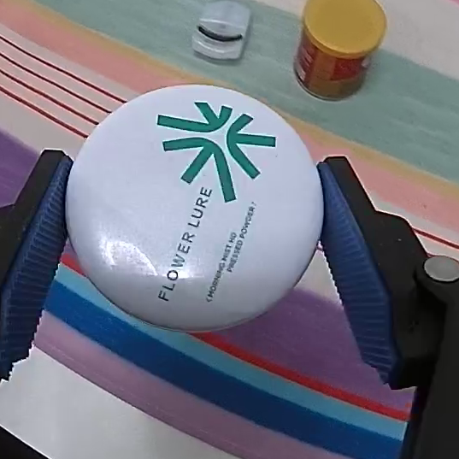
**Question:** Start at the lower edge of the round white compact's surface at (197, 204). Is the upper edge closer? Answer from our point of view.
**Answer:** No.

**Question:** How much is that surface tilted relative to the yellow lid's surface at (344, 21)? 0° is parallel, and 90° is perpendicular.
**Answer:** 5 deg.

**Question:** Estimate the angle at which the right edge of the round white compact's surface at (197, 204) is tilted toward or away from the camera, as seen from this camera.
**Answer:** Away by 2 deg.

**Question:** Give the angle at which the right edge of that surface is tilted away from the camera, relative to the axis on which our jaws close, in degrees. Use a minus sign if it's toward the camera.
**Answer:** 1

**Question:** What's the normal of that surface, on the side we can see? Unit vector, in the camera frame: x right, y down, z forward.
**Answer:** x=0.08, y=-0.30, z=-0.95

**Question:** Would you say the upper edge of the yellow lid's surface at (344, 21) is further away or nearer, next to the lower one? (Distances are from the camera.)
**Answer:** Further away.

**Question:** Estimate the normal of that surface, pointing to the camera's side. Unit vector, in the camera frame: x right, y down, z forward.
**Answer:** x=0.02, y=-0.25, z=-0.97

